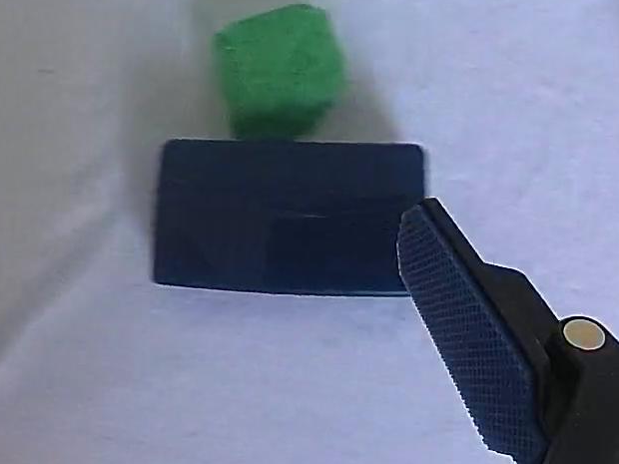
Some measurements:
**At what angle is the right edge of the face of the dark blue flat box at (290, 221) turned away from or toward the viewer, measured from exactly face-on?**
Toward by 5 degrees

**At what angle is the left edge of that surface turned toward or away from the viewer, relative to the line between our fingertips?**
Away by 15 degrees

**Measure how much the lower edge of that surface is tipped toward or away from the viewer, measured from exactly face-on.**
Toward by 6 degrees

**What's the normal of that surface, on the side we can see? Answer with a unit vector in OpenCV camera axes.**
[-0.05, -0.09, -0.99]

